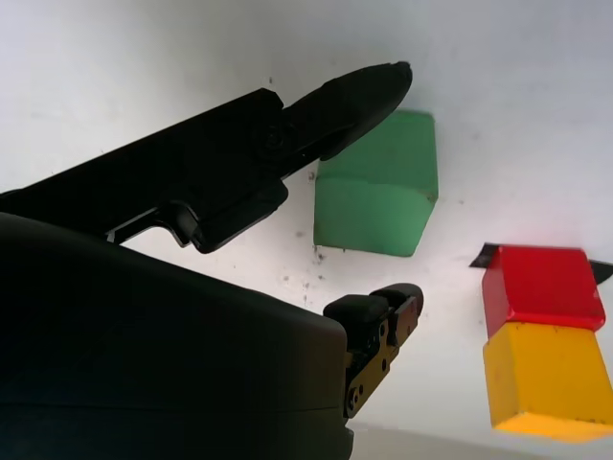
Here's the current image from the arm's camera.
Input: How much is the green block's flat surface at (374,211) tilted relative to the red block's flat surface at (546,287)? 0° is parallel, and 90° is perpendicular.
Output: 86°.
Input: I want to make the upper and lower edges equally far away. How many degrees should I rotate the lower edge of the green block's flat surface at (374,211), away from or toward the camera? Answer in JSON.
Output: {"turn": "toward", "degrees": 45}
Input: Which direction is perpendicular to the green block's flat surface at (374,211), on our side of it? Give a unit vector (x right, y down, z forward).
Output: [-0.15, 0.74, -0.65]
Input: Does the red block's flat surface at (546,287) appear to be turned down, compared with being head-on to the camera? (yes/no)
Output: No.
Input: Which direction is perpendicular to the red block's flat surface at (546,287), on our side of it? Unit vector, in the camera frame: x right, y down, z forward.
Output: [-0.15, -0.61, -0.77]
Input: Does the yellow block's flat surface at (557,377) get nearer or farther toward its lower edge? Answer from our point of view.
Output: Nearer.
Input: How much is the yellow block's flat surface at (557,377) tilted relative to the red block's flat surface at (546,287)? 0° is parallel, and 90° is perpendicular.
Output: 4°.
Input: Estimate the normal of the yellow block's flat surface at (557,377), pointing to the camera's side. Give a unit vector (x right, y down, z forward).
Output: [-0.10, -0.60, -0.79]
